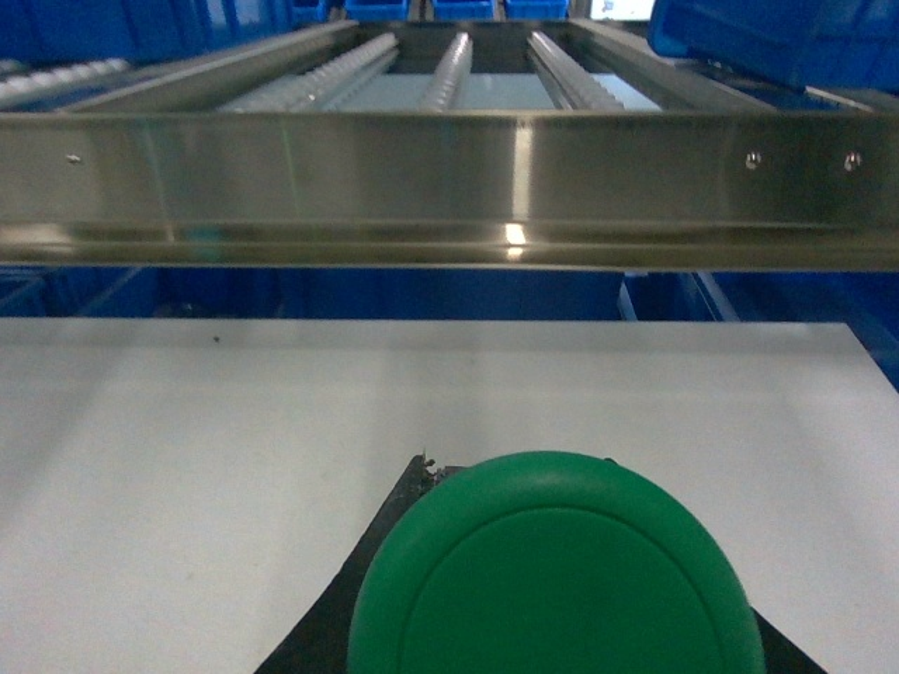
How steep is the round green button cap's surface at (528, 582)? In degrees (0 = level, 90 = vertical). 40 degrees
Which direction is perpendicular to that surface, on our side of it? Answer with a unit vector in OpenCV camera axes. [-0.06, -0.15, -0.99]
